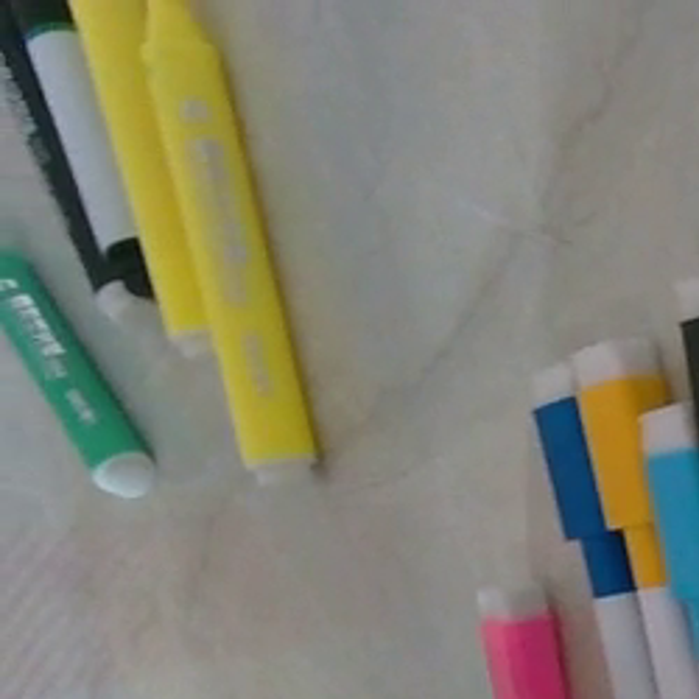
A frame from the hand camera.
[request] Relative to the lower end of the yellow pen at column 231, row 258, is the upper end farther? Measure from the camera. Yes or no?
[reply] yes
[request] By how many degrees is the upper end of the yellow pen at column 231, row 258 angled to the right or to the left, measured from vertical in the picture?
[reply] 14 degrees left
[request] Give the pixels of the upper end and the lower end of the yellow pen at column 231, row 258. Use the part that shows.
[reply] column 166, row 0 and column 284, row 477
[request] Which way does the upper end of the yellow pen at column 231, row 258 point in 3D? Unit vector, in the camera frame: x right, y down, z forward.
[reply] (-0.16, -0.96, 0.21)
